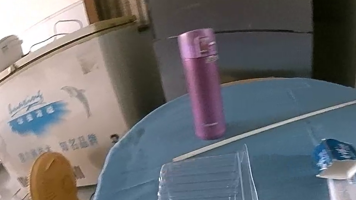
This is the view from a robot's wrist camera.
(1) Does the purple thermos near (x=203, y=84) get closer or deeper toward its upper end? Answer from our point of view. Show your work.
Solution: Ends: upper (x=194, y=29); lower (x=211, y=139)
Axis, lower to upper (right, down, forward): x=-0.20, y=-0.89, z=-0.40
Result: Closer.
